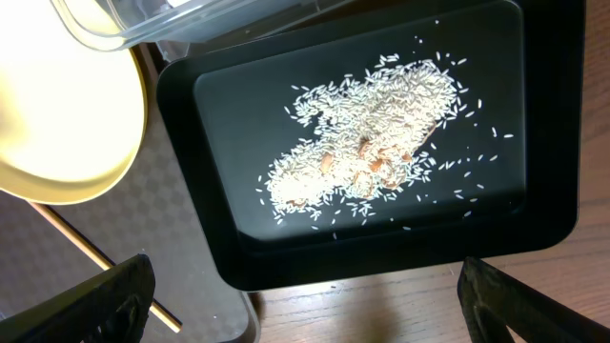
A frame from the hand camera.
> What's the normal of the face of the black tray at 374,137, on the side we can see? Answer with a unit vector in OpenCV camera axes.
[-0.07, 0.31, -0.95]
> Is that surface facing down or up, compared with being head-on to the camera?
Down
